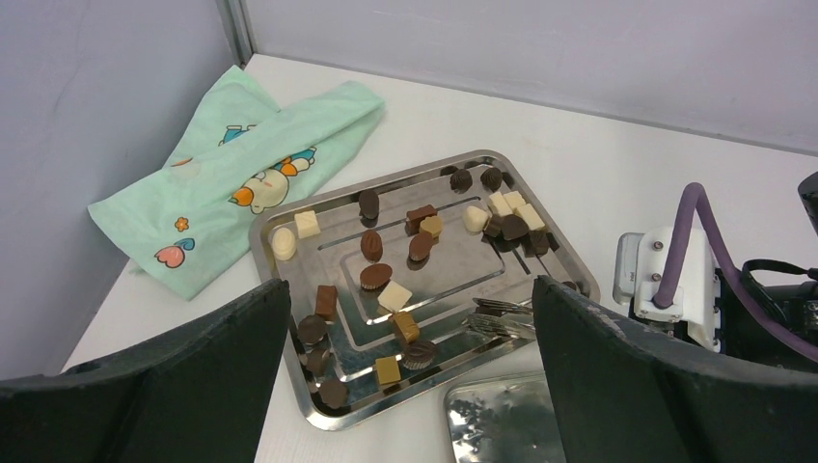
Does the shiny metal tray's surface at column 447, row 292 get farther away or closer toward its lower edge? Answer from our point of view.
closer
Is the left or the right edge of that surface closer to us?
the left edge
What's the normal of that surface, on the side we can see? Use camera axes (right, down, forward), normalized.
[0.09, -0.54, -0.84]
